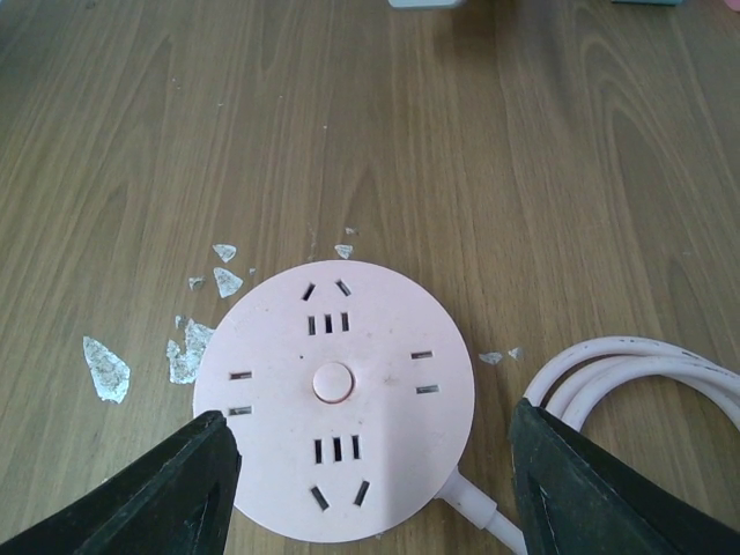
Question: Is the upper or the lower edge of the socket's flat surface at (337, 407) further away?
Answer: Upper

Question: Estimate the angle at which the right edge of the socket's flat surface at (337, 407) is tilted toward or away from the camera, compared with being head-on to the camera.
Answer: 6° toward

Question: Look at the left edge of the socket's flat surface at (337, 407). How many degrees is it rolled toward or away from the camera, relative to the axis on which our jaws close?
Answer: 1° away

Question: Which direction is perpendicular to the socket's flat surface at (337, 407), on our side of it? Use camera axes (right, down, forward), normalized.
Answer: [-0.04, -0.46, -0.89]

